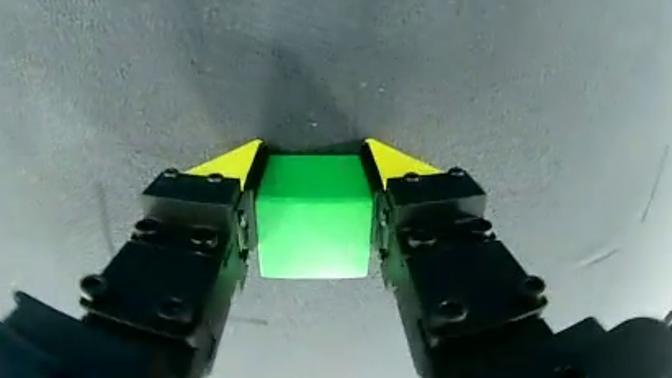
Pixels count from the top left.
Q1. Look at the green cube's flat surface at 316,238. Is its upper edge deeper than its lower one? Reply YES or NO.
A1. NO

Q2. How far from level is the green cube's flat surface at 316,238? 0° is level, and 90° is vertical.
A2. 2°

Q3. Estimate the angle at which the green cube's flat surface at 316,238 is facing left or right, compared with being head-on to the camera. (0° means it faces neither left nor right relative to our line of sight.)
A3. 3° right

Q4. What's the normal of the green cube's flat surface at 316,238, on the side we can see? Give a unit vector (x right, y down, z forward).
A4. (0.09, 0.45, -0.89)

